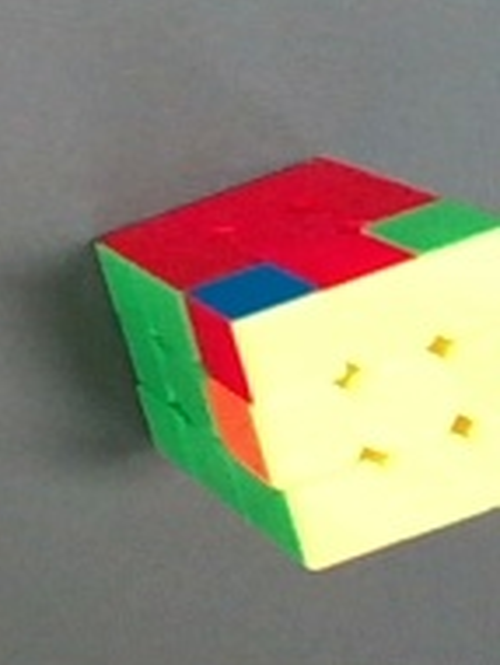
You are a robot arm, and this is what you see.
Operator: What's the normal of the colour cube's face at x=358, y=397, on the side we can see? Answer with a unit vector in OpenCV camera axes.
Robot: x=0.51, y=0.31, z=-0.80
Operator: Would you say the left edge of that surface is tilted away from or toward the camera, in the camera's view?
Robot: toward the camera
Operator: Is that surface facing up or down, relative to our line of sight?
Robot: down
